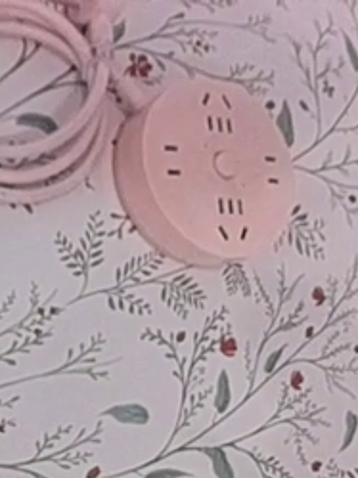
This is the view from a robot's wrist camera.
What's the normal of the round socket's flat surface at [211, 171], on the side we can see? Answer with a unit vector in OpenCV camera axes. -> x=0.57, y=-0.18, z=-0.81
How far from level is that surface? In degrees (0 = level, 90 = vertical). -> 1°.
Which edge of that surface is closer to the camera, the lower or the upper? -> Lower.
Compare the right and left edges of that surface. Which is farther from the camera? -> Right.
